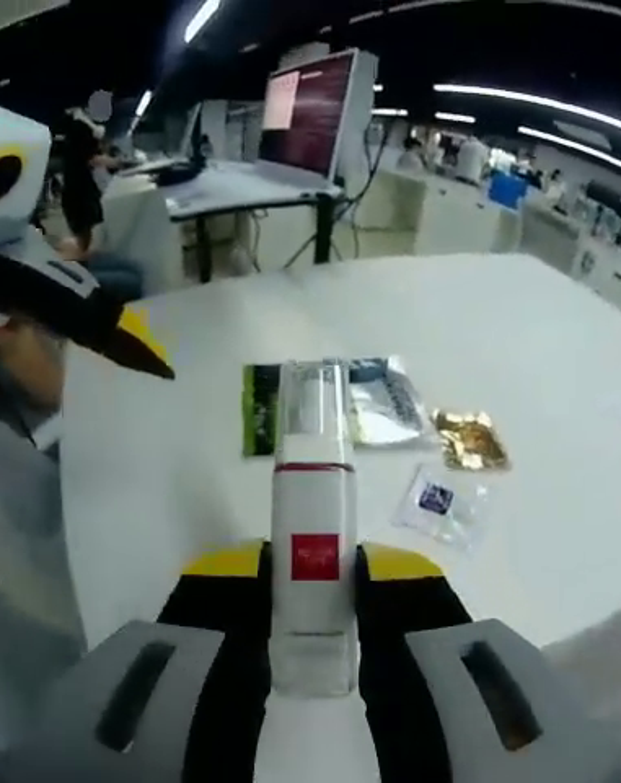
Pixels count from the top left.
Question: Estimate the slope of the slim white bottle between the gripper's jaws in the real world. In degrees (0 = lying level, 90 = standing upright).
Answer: 22 degrees

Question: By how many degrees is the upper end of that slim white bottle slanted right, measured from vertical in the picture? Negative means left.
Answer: -1

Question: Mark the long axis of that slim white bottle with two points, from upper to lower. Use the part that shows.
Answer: <312, 359> and <316, 697>

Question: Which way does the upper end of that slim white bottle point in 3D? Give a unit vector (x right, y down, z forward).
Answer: x=0.00, y=-0.89, z=0.45

